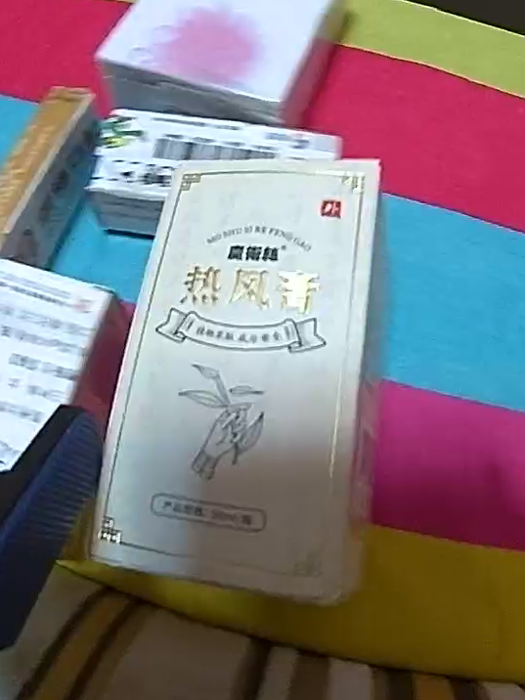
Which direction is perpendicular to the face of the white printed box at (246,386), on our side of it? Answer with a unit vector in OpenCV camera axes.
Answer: (-0.18, -0.32, -0.93)
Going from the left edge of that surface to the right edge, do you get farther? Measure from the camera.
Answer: no
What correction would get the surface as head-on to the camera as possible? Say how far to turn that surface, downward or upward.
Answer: turn it downward by 16°
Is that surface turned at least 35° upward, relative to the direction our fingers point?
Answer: yes
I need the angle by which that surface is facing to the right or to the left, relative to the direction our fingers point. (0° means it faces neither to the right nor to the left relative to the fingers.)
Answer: to the left by 7°
